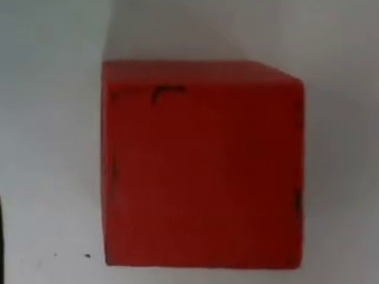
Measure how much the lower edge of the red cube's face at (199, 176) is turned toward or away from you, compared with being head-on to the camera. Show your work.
Normal (right, down, forward): x=0.14, y=0.18, z=-0.97
Result: Away by 13°
